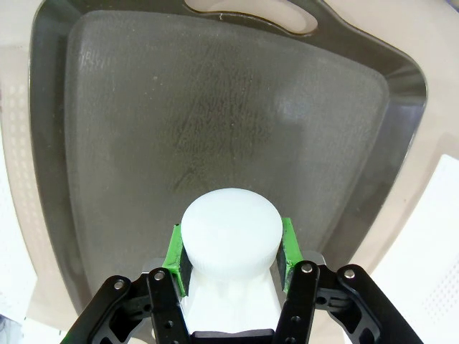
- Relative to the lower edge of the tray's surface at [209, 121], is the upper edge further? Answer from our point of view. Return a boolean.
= false
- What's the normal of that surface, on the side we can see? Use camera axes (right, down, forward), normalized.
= x=0.05, y=0.47, z=-0.88
